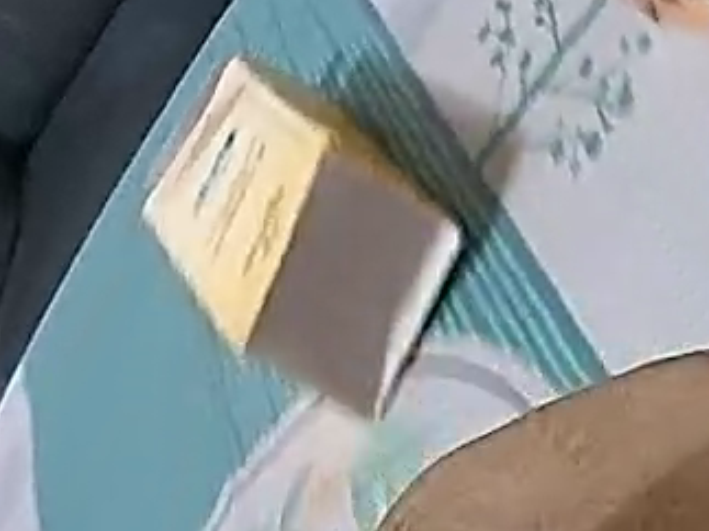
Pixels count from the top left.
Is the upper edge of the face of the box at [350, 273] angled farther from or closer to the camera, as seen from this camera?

Closer to the camera

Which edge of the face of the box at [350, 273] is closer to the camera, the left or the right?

The left edge

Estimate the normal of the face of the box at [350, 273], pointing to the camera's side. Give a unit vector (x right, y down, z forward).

x=0.25, y=0.33, z=-0.91

